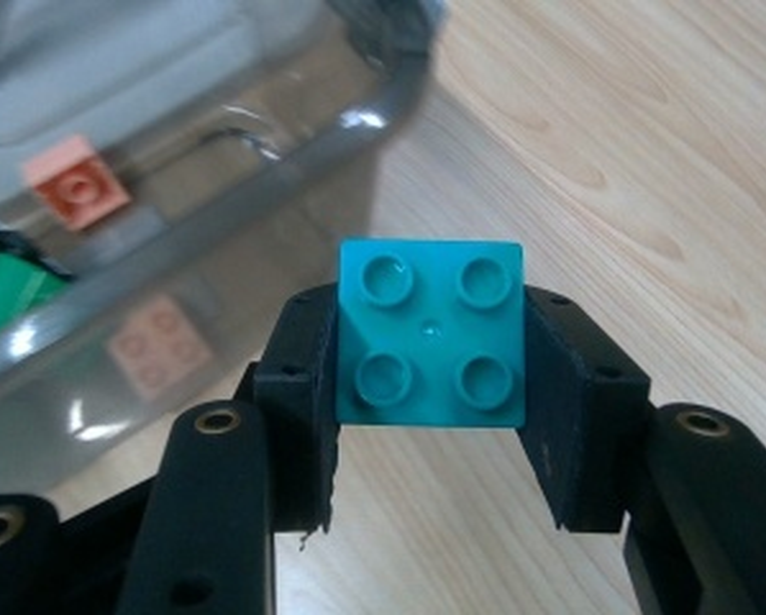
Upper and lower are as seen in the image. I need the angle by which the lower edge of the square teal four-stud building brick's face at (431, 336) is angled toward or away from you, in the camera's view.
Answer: 4 deg toward.
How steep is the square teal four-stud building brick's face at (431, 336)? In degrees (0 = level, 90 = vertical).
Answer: 14 deg.
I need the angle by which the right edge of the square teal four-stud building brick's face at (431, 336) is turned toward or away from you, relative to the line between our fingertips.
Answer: 2 deg toward.
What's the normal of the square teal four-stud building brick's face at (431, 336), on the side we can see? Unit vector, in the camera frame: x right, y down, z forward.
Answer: x=0.00, y=-0.11, z=-0.99
